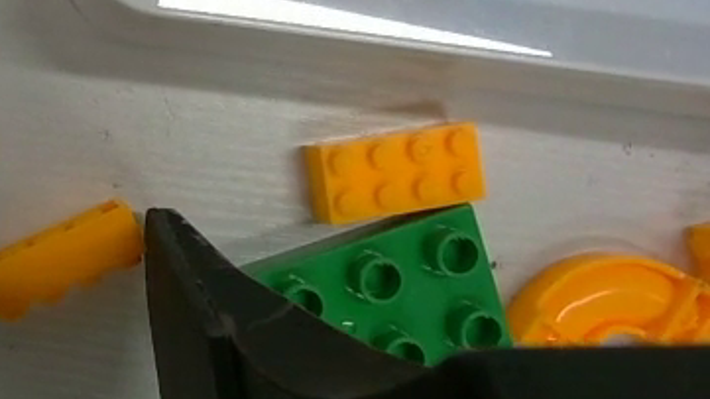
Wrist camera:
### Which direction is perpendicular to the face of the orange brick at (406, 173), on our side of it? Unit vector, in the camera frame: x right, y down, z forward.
x=0.37, y=0.05, z=-0.93

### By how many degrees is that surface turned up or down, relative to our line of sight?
down by 1°

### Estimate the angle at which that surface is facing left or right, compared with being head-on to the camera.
right by 25°

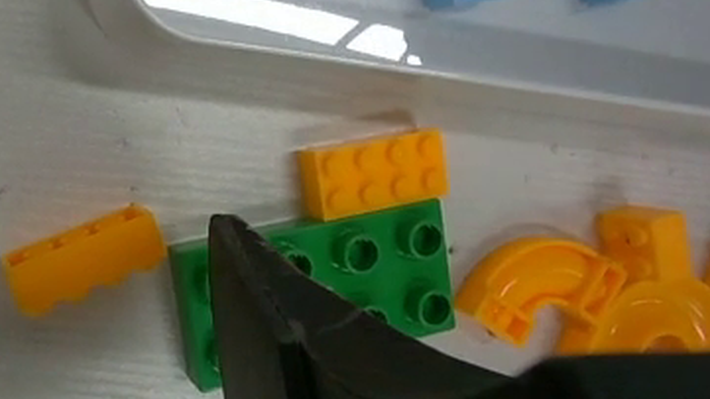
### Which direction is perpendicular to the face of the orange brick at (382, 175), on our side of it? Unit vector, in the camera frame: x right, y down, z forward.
x=0.45, y=0.10, z=-0.89

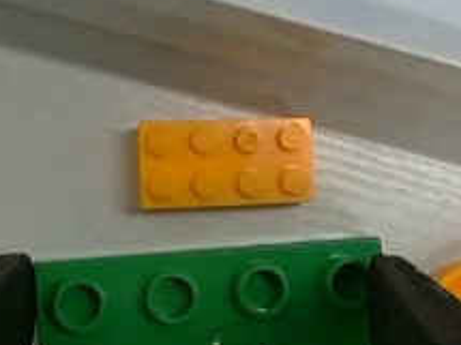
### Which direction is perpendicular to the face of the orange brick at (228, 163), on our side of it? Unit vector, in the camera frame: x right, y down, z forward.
x=0.13, y=-0.07, z=-0.99

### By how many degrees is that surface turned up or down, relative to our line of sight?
up by 5°

